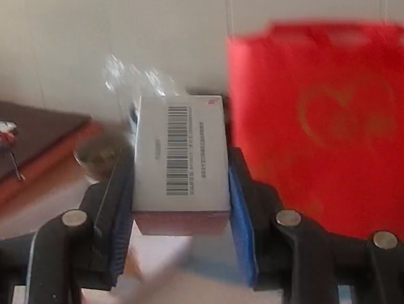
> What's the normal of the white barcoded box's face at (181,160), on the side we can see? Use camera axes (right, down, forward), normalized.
(0.06, -0.49, -0.87)
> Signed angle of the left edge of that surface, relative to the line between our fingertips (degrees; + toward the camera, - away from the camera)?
1
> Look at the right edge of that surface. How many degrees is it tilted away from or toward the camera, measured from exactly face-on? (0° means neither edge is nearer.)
1° away from the camera
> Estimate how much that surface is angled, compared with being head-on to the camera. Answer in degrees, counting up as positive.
28
